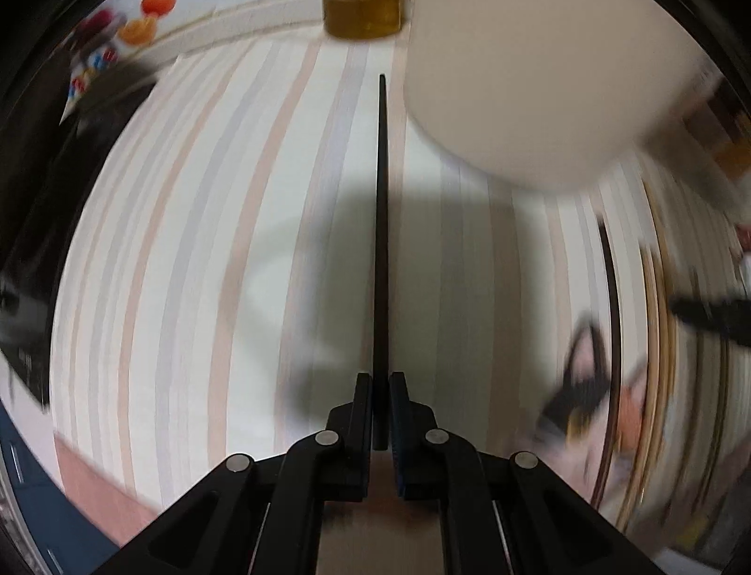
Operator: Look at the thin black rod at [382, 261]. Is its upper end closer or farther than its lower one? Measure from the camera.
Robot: farther
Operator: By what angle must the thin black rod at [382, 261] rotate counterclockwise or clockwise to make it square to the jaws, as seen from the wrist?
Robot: turn it CCW by 1°
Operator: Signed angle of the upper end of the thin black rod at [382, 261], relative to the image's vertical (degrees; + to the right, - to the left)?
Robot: 1
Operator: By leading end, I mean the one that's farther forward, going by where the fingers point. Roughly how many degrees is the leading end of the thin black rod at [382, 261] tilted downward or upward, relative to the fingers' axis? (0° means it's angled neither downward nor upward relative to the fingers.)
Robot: up by 62°
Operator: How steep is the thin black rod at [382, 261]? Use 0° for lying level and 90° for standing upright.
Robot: 1°
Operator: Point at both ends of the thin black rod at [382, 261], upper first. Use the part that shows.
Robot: [383, 74] and [379, 450]
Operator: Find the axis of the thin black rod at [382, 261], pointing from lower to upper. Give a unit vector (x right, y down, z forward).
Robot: [0.02, -0.96, 0.28]
